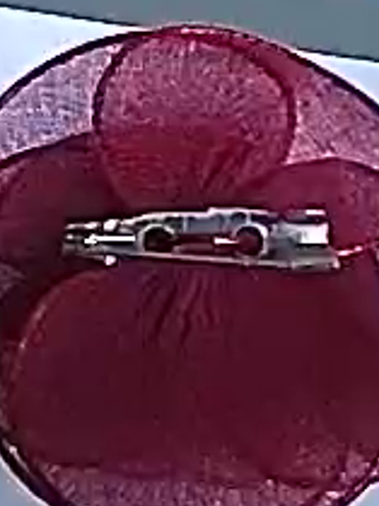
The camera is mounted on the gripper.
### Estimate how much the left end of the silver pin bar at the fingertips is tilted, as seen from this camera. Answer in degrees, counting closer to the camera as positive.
-2

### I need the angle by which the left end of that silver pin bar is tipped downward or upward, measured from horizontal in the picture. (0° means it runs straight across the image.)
upward by 1 degree

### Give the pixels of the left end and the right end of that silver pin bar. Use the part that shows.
<59, 236> and <349, 239>

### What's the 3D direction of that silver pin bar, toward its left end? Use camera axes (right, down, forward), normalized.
(-1.00, -0.01, 0.04)

